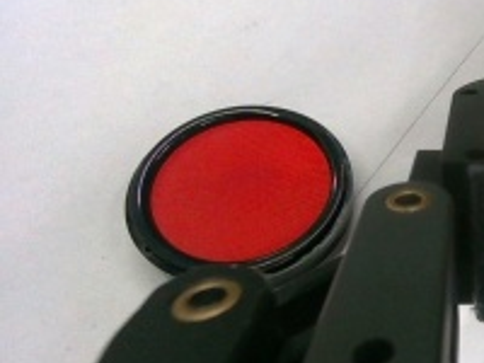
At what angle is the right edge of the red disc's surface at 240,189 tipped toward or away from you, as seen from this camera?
Toward me by 14 degrees.
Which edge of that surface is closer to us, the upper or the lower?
The lower edge.
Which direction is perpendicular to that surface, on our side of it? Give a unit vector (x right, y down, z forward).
(-0.21, -0.52, -0.83)
